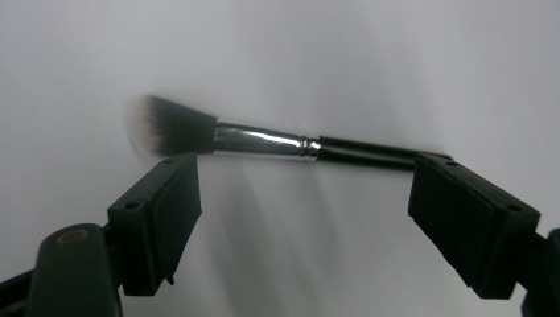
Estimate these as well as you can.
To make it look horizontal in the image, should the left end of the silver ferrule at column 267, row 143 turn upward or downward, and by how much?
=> Turn it down by 8 degrees
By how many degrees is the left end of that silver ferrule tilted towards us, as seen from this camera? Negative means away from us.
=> 10
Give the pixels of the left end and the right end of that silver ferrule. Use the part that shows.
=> column 214, row 136 and column 319, row 150
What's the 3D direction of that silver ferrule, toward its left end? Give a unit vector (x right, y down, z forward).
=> (-0.97, -0.12, -0.22)
